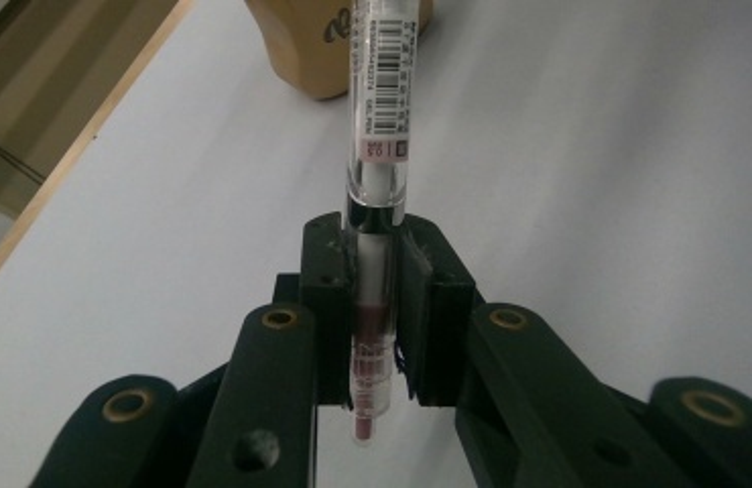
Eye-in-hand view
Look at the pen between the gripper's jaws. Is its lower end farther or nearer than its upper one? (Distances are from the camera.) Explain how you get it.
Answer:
Ends: lower 368,443; upper 384,0
Axis, upper to lower (right, down, forward): x=-0.03, y=0.94, z=0.34
Result: Farther.
